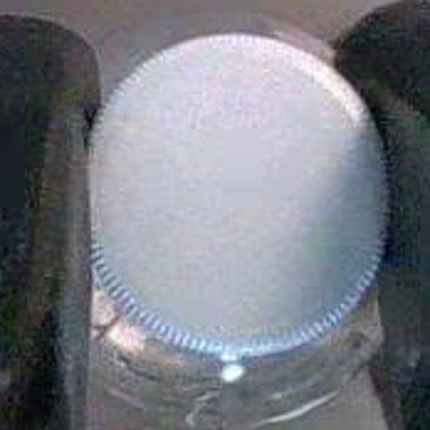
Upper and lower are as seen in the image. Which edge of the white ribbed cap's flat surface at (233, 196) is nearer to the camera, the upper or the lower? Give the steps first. Normal (right, down, forward): [-0.04, 0.18, -0.98]
Result: Upper
